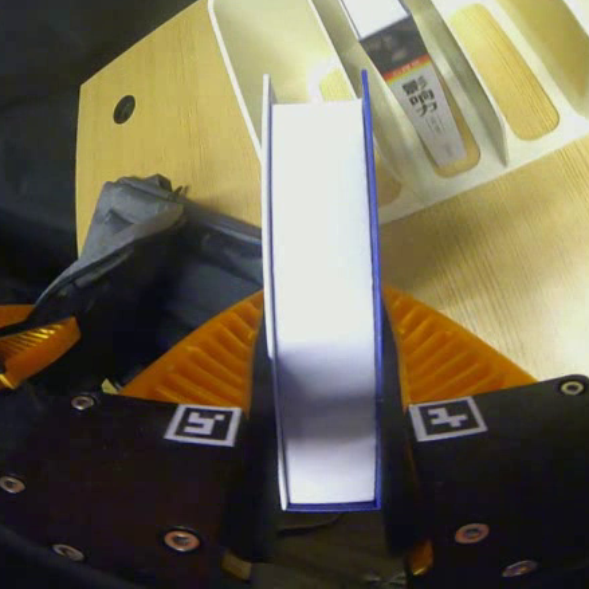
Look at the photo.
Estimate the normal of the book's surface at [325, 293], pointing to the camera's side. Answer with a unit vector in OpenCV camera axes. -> x=-0.10, y=0.02, z=-0.99
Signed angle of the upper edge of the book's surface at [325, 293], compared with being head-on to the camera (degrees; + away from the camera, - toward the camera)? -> -1
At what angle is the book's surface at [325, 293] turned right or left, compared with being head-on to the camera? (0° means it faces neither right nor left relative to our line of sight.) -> left by 2°
